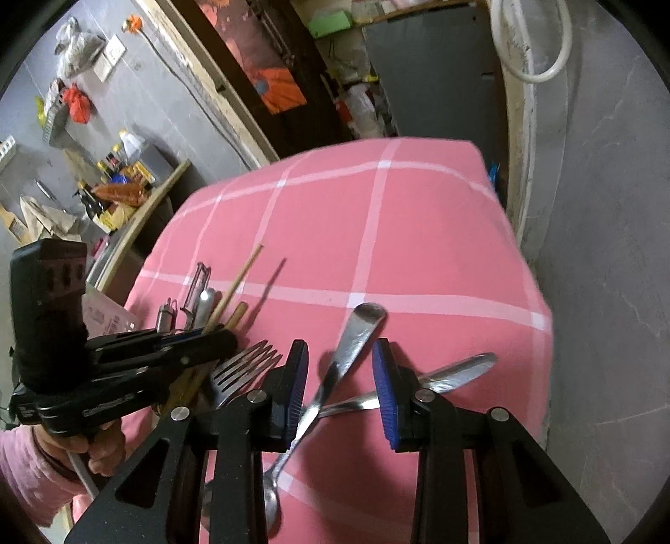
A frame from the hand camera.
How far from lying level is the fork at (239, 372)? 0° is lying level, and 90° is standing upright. 4 degrees.
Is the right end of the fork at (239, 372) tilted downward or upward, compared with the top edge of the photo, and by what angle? Up by 38 degrees.
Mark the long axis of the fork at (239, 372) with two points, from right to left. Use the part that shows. (273, 345) and (206, 398)
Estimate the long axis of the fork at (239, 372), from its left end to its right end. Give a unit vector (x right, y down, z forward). x=0.78, y=-0.63, z=0.02
